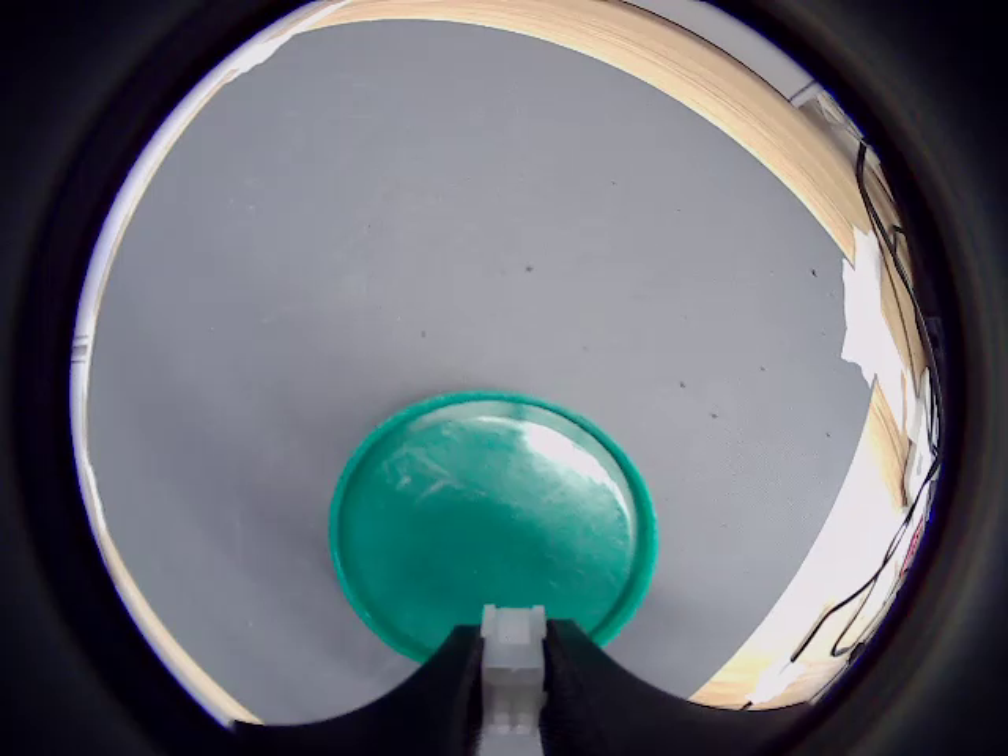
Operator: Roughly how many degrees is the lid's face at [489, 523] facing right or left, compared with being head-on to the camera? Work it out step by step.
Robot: Normal (right, down, forward): (0.00, -0.01, -1.00)
Result: Left by 2 deg
